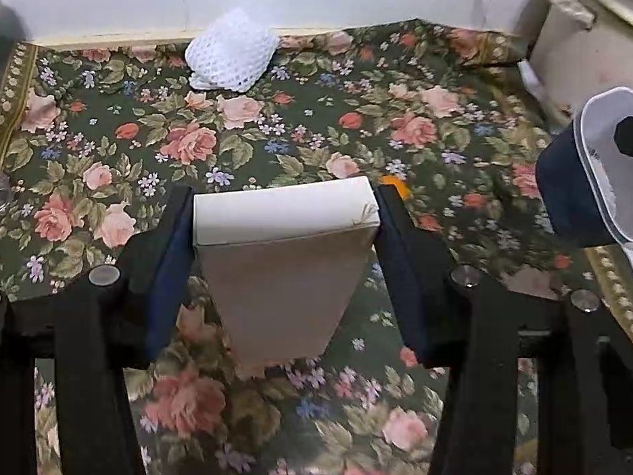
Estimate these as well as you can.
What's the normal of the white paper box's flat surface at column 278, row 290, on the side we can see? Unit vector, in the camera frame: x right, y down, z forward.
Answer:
[0.18, 0.88, -0.45]
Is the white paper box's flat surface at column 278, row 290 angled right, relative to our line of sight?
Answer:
yep
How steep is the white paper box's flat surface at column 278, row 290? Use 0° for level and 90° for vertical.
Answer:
89 deg
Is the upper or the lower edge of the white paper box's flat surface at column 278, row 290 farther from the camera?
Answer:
lower
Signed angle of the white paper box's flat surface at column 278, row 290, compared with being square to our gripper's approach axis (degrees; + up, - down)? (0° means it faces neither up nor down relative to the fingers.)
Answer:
-27
